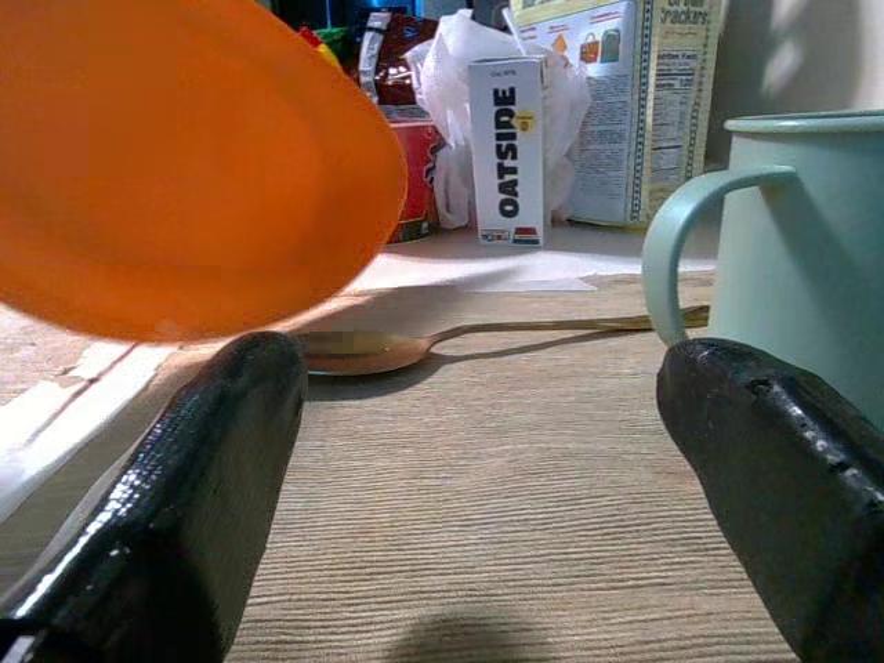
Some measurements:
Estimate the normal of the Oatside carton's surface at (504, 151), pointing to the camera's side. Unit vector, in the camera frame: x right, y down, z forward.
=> [-0.33, 0.47, -0.82]
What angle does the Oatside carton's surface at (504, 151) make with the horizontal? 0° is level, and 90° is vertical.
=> 83 degrees
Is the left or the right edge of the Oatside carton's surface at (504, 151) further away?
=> Left
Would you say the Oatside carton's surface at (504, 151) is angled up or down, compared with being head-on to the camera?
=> Down
